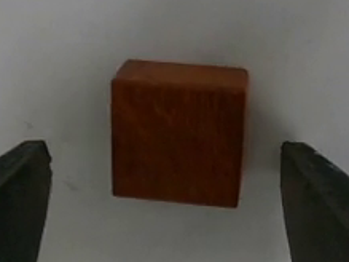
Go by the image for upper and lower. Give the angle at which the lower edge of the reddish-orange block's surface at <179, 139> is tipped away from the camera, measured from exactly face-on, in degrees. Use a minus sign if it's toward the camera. 26
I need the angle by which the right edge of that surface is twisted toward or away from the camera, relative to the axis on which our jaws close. toward the camera by 7 deg
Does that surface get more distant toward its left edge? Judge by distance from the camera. yes
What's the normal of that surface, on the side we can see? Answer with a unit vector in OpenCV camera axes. (-0.14, 0.42, -0.90)
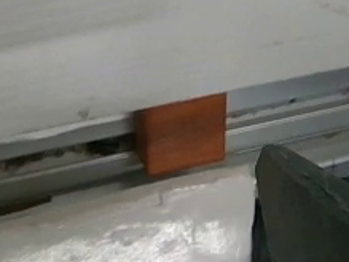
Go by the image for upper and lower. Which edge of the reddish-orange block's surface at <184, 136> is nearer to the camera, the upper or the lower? the upper edge
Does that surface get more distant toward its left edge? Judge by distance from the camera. no
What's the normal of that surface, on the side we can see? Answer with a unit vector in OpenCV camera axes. (0.34, 0.55, -0.76)
